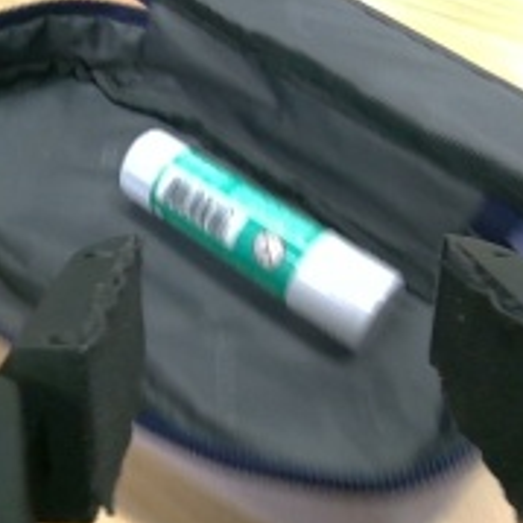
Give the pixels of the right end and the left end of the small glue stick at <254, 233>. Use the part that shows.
<382, 314> and <128, 152>
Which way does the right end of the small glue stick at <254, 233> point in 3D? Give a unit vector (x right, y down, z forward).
x=0.77, y=0.51, z=-0.38
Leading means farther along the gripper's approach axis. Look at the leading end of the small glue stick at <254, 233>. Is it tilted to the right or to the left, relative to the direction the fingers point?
Left
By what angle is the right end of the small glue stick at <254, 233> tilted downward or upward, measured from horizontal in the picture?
33 degrees down
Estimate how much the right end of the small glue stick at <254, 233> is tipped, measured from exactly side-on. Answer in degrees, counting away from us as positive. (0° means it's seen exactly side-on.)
-26
